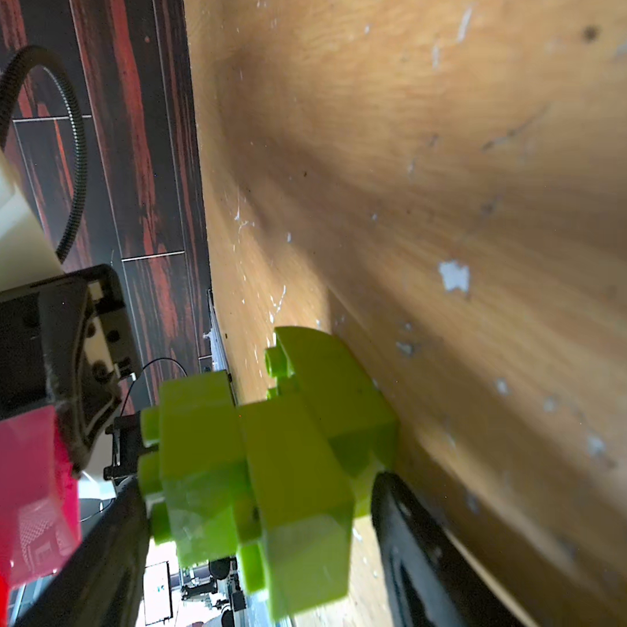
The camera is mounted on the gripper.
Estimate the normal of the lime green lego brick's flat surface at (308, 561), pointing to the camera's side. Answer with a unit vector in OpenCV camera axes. (0.34, 0.47, -0.81)
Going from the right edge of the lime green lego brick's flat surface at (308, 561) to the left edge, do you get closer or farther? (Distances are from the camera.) closer
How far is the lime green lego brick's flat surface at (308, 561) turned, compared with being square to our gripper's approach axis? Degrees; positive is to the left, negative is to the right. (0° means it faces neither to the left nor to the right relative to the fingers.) -13
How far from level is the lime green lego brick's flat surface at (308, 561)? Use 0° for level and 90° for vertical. 89°
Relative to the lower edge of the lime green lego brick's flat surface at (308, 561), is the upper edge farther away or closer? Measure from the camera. closer
